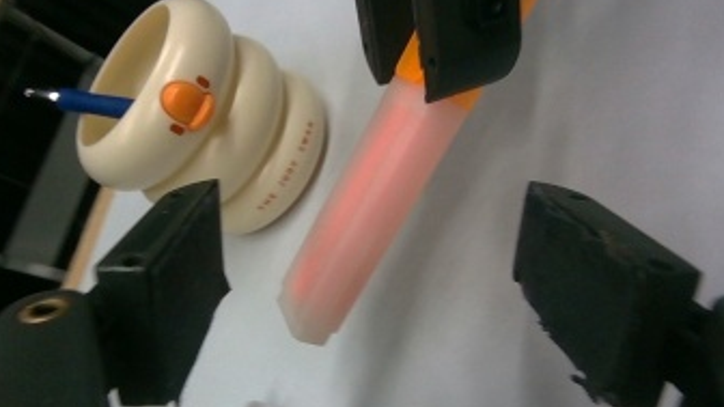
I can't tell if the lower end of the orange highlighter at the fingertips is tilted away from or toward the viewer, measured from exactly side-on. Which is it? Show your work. Ends: lower <292, 335>; upper <454, 55>
Axis, upper to lower (right, down, forward): [-0.49, 0.85, 0.17]
Result: away
